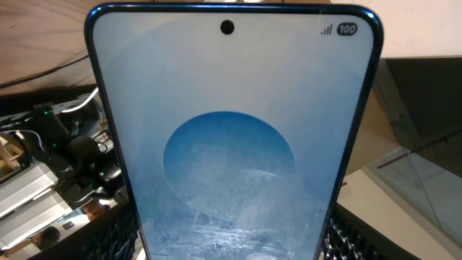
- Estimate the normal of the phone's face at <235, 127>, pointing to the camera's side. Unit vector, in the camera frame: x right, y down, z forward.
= (-0.05, 0.43, -0.90)
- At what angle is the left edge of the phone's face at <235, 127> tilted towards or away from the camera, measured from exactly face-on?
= 2° away
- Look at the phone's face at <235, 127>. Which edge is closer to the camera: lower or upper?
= Upper
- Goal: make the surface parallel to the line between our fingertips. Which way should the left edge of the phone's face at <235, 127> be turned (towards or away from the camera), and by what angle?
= Turn it 3° towards the camera
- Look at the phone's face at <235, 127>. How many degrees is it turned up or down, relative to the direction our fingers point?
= 1° up
